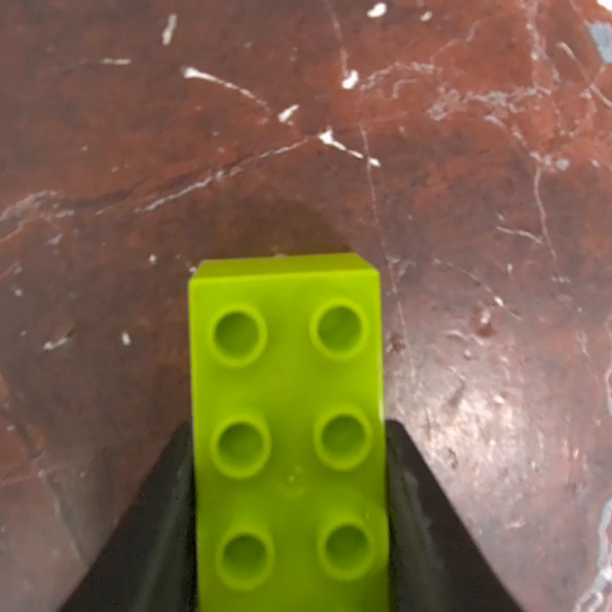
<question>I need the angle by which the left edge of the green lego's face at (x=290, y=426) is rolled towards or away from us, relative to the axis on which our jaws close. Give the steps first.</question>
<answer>Normal (right, down, forward): x=0.08, y=0.19, z=-0.98
Line between the fingertips: x=1.00, y=-0.01, z=0.04
Result: Towards by 2°</answer>
